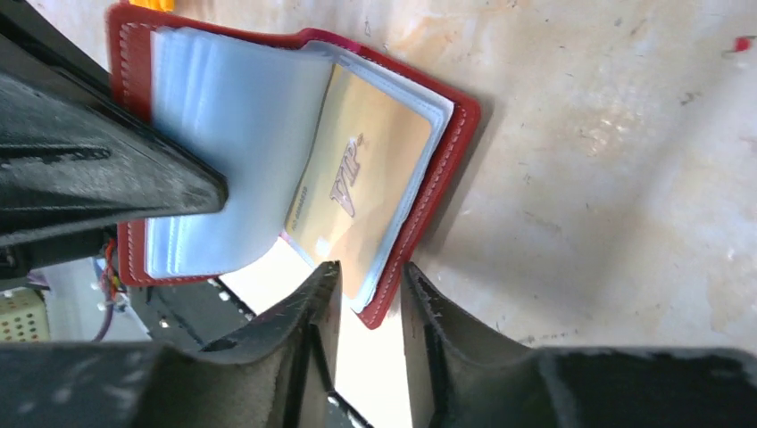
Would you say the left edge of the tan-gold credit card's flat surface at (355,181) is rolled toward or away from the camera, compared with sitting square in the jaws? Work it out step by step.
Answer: Normal (right, down, forward): x=-0.63, y=0.15, z=-0.76
Line between the fingertips: x=1.00, y=0.01, z=0.01
Result: away
